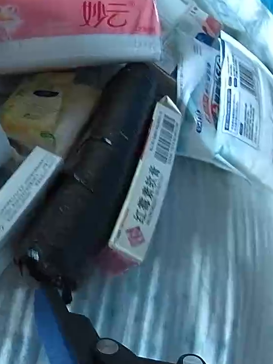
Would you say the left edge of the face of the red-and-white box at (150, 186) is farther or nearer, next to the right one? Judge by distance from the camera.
nearer
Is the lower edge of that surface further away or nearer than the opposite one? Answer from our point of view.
nearer
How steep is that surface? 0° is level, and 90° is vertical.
7 degrees
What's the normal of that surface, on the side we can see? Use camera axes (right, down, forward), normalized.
[0.39, -0.47, -0.79]
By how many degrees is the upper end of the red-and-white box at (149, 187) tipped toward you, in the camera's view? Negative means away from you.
-40
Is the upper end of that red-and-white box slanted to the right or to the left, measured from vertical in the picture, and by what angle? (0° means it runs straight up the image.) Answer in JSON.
{"direction": "right", "degrees": 17}
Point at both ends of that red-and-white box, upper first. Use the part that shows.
(171, 97) and (116, 274)
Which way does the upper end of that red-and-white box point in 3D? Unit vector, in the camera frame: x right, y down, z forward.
[0.28, -0.75, 0.59]
